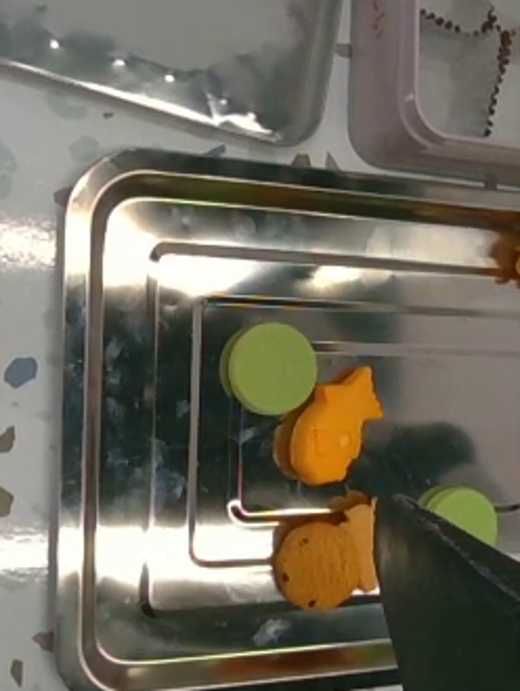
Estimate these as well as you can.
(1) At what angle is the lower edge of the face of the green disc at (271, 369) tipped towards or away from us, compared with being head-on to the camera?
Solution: Towards by 3 degrees.
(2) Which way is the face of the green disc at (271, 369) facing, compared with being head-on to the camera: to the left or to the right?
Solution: Right.
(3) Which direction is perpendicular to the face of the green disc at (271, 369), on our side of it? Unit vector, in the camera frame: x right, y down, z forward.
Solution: x=0.36, y=-0.08, z=-0.93
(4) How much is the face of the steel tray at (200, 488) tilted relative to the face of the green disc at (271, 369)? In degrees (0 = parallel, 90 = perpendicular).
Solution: 5 degrees.
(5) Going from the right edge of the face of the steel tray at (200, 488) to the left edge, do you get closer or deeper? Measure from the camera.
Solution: Closer.
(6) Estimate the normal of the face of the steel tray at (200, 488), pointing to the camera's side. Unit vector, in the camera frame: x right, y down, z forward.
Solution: x=0.41, y=-0.02, z=-0.91
